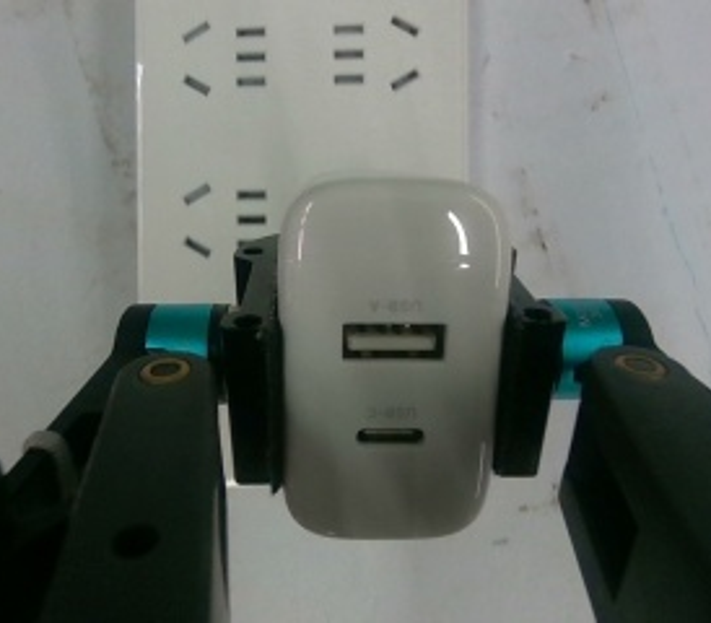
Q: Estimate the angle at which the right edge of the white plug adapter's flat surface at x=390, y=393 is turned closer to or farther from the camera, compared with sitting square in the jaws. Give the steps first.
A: Normal (right, down, forward): x=0.01, y=0.23, z=-0.97
Line between the fingertips: x=1.00, y=0.01, z=0.06
Result: 3 degrees closer
